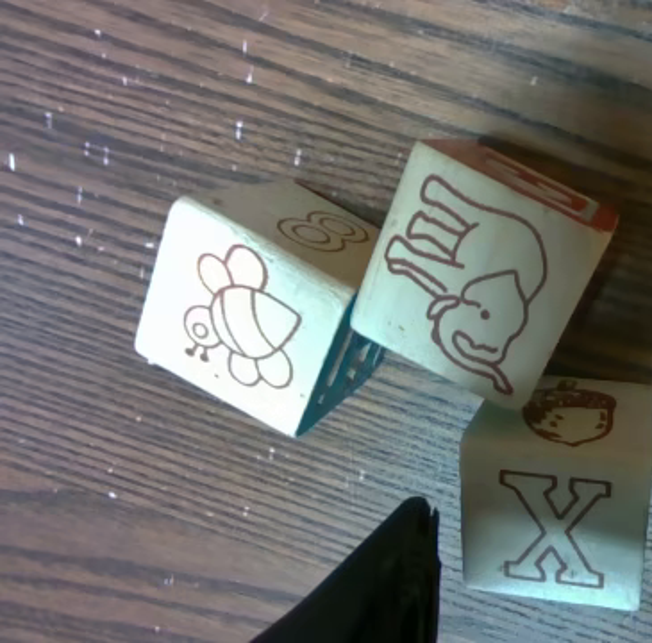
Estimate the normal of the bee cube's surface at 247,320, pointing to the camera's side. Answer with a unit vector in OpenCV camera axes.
(-0.48, 0.29, -0.83)
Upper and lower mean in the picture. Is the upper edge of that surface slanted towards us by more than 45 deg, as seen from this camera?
No
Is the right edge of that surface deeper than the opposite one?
No
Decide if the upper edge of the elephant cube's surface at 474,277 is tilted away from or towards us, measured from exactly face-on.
Towards us
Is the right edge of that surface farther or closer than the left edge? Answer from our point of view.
Closer
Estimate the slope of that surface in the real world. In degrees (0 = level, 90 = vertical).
1 deg
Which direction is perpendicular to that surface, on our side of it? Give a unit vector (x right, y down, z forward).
(-0.48, 0.29, -0.83)
